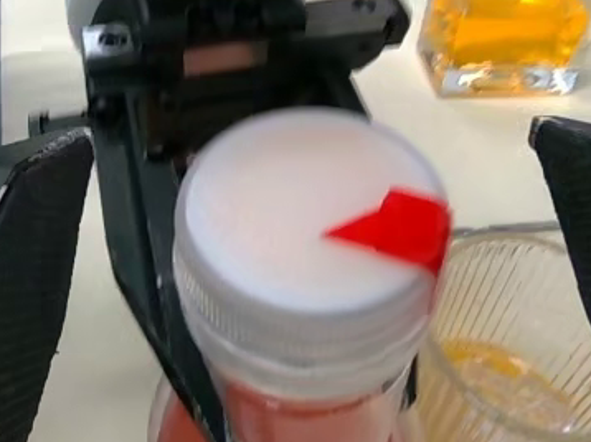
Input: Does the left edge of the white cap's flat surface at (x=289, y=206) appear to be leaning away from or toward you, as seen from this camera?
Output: toward me
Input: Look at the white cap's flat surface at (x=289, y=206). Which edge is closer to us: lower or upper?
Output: the lower edge
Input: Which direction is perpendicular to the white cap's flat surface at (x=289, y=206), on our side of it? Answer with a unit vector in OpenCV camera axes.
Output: x=0.12, y=-0.60, z=-0.79
